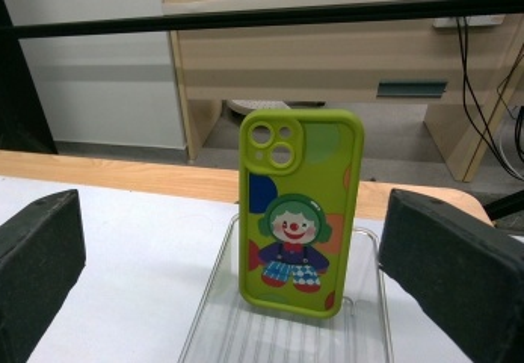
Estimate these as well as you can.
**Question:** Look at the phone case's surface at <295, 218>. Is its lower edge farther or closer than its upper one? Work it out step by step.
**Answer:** Normal (right, down, forward): x=-0.16, y=0.34, z=-0.93
Result: farther

